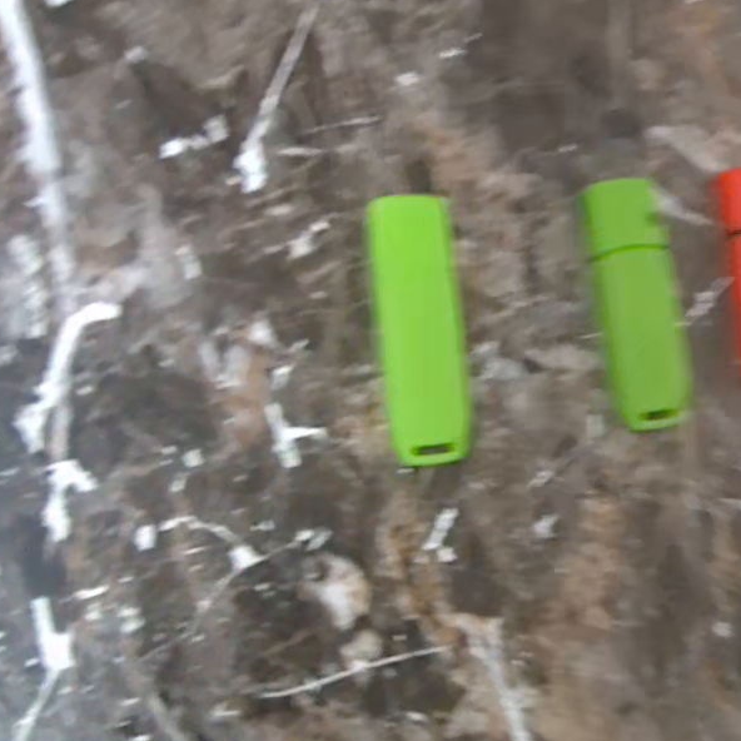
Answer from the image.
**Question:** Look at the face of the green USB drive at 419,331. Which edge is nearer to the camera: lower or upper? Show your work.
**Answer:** Normal (right, down, forward): (0.24, -0.16, -0.96)
Result: lower

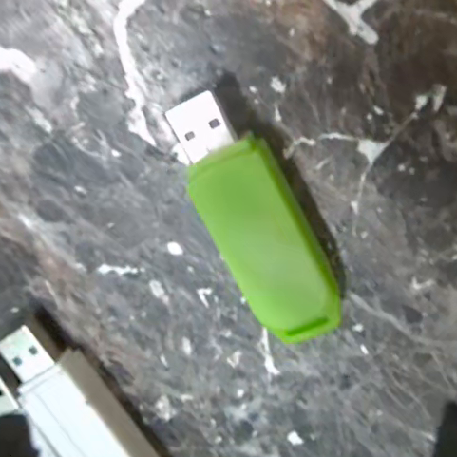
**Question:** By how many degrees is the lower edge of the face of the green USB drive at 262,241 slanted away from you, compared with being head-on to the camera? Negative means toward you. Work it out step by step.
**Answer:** Normal (right, down, forward): (-0.21, 0.45, -0.87)
Result: 28

